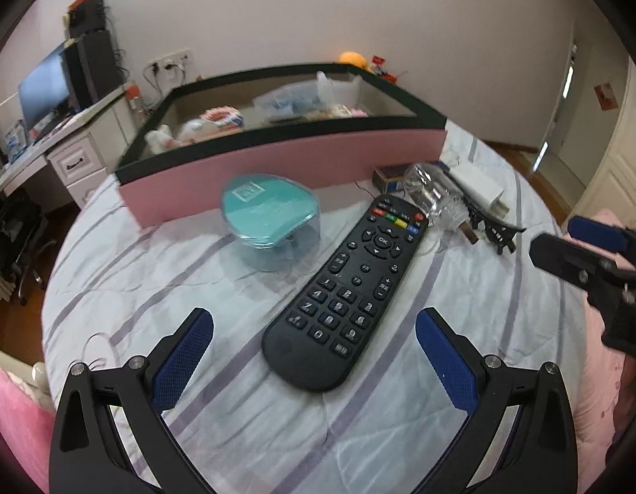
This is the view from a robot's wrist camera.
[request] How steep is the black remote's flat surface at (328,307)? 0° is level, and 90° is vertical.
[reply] 2°
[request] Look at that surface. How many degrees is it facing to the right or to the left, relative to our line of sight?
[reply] 6° right
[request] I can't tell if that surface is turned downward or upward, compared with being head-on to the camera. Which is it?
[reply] up
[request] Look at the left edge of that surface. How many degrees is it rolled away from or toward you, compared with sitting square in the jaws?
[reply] 1° toward
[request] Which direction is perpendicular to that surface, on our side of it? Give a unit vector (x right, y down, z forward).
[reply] [0.06, -0.61, -0.79]
